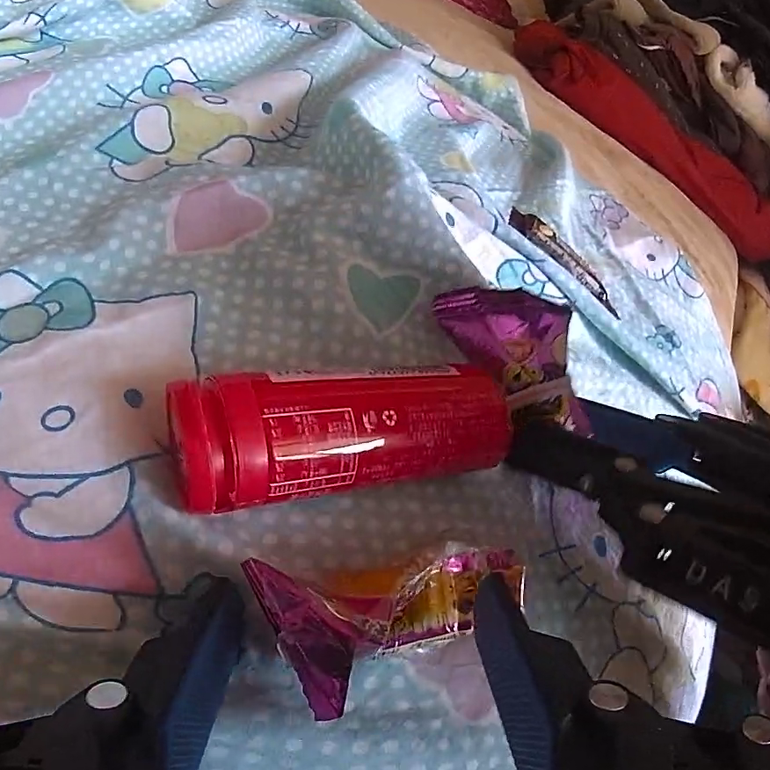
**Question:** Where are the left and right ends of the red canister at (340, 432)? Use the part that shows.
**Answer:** (171, 450) and (510, 416)

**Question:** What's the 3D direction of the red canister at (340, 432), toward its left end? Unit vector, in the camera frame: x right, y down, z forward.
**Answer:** x=-0.84, y=0.04, z=-0.55

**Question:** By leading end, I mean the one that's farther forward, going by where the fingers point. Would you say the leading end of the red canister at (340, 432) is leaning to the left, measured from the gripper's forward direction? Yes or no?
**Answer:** no

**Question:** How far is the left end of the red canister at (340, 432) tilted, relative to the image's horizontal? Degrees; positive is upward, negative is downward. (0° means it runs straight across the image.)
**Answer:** -6

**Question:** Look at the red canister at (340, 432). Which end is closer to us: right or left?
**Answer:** the left end

